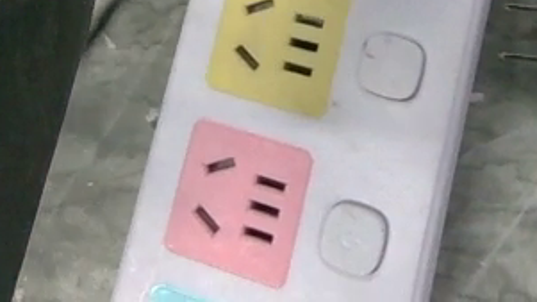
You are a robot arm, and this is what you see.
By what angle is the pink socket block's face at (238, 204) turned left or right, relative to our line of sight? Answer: 22° left
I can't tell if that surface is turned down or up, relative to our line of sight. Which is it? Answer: Down
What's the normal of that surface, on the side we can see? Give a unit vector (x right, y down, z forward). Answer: x=-0.34, y=0.11, z=-0.93
